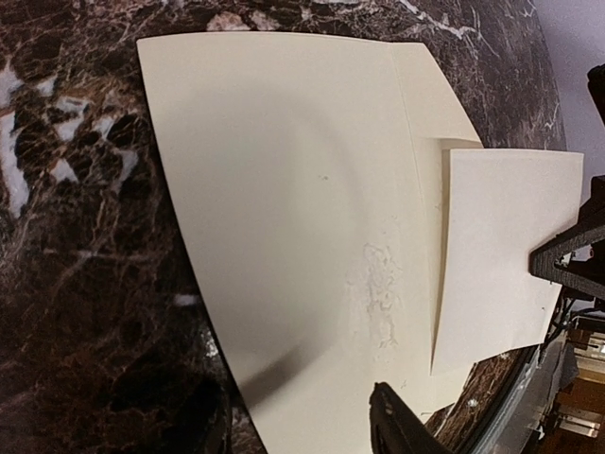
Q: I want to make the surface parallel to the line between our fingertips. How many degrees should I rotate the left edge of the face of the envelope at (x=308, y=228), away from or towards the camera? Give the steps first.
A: Normal (right, down, forward): [0.56, 0.05, -0.82]
Line between the fingertips: [1.00, -0.02, 0.01]
Result: Turn it away from the camera by 34°.
